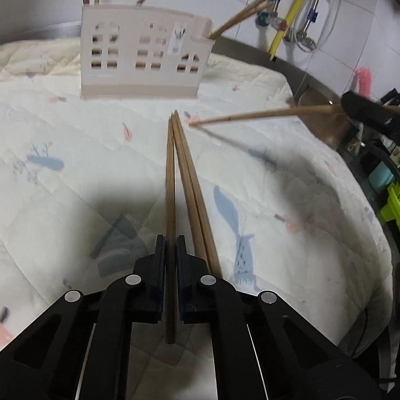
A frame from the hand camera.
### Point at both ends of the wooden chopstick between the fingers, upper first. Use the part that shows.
x=170, y=118 and x=171, y=343

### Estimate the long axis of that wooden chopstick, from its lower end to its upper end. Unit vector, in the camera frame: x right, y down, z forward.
x=-0.10, y=-0.79, z=0.61

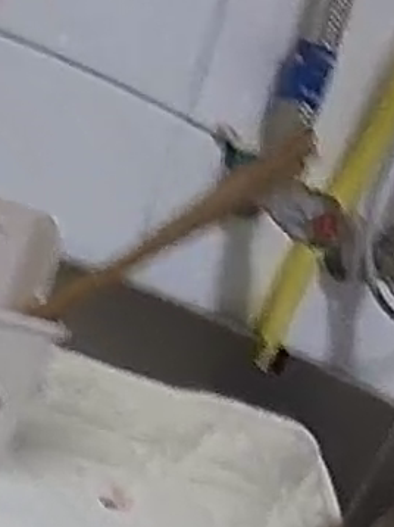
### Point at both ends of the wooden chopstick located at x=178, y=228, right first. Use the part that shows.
x=319, y=142 and x=36, y=320

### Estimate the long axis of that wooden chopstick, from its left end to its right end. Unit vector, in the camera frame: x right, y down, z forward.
x=0.82, y=-0.52, z=-0.24

